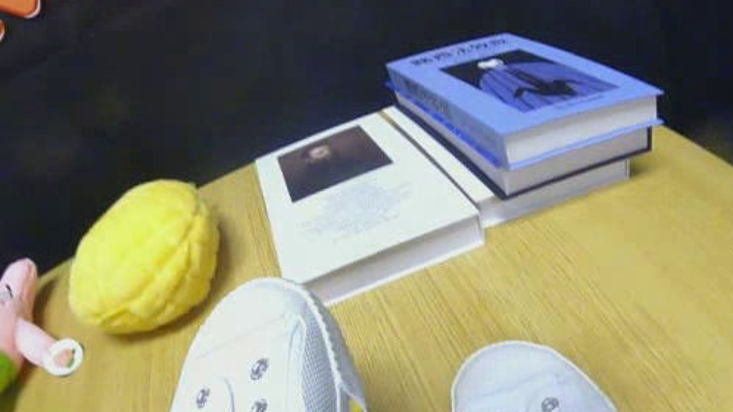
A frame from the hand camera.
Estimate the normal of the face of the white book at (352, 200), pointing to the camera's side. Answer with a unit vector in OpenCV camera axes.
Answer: (-0.29, -0.78, -0.55)
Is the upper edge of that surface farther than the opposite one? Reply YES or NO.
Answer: YES
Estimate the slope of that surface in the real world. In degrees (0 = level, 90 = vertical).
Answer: 0 degrees
